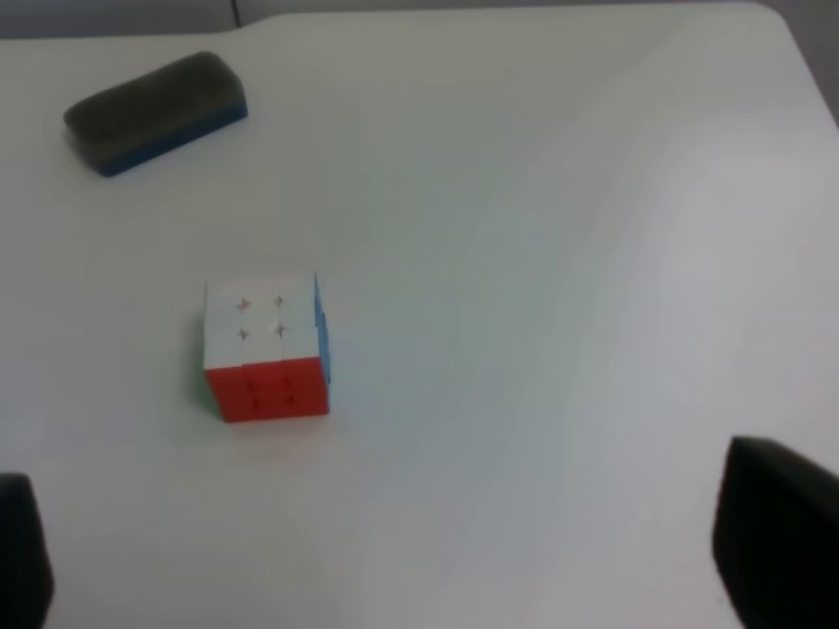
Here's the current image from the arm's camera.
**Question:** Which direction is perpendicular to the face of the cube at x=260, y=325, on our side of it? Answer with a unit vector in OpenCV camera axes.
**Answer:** x=-0.02, y=-0.61, z=-0.79

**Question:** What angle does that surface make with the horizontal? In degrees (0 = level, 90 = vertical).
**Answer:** 1°

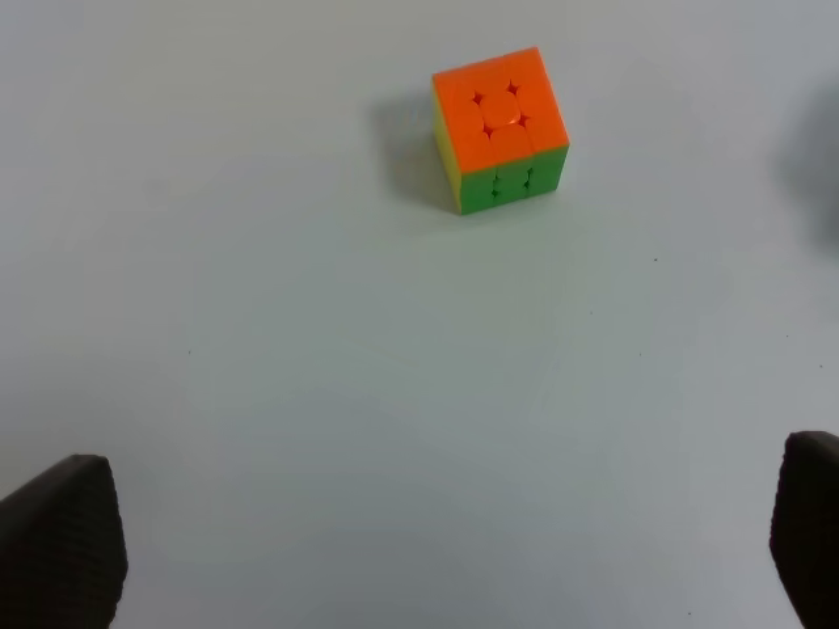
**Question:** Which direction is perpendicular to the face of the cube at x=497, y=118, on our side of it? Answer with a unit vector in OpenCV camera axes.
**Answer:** x=-0.05, y=-0.19, z=-0.98

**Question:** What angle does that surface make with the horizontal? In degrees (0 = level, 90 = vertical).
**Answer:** 2°

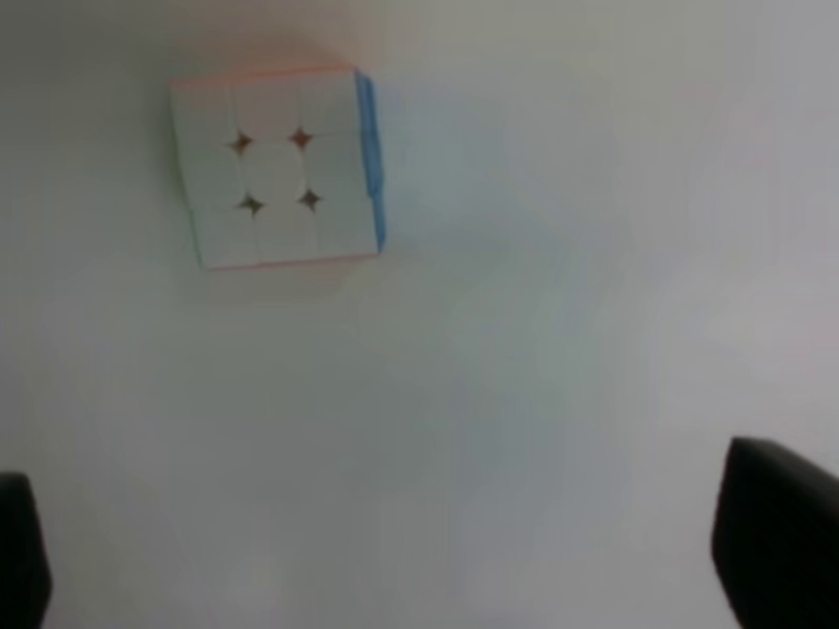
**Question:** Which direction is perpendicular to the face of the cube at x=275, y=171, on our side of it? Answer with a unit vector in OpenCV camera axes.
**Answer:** x=-0.01, y=0.26, z=-0.96

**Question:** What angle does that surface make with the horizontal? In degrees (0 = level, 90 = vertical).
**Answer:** 3°

